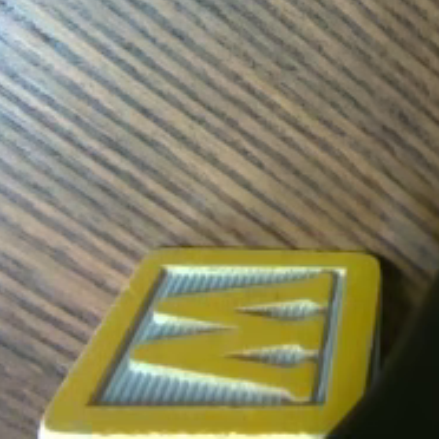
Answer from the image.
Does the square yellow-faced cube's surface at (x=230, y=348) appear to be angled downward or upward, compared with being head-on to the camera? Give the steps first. Normal (right, down, forward): [-0.07, -0.86, -0.51]
Result: Up
